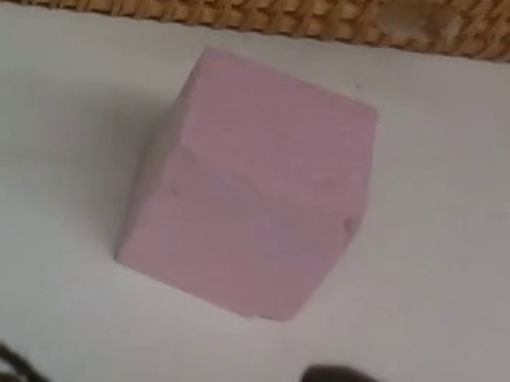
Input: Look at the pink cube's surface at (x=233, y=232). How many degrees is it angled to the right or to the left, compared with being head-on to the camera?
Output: 9 degrees to the left
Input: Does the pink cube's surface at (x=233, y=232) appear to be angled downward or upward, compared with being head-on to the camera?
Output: Downward
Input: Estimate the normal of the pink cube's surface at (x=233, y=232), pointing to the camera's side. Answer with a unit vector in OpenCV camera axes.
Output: x=-0.11, y=0.64, z=-0.76
